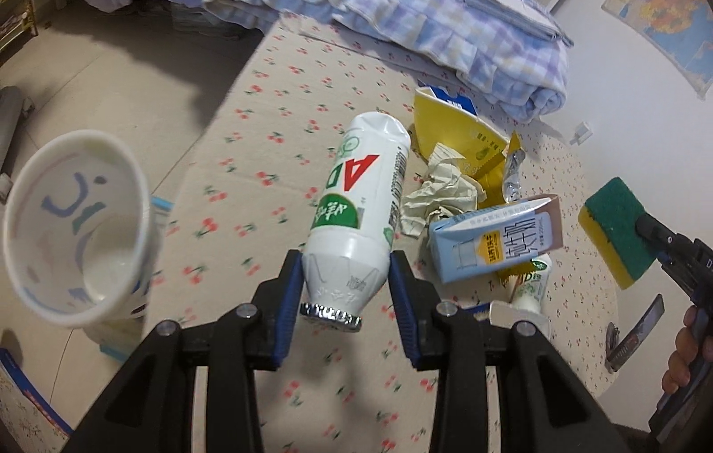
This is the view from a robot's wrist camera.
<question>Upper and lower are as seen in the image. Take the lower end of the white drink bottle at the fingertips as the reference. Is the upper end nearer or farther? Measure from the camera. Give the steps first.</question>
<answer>Ends: upper (383, 112); lower (331, 327)
Axis, lower to upper (right, down, forward): x=0.21, y=-0.89, z=0.41
Result: Farther</answer>
